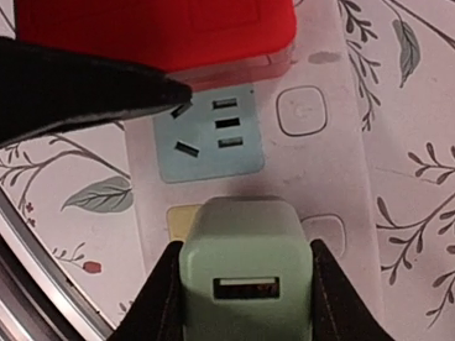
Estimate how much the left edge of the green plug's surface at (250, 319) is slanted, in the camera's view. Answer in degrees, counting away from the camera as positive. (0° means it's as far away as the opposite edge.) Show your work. Normal (right, down, forward): (-0.05, 0.13, -0.99)
Result: 0
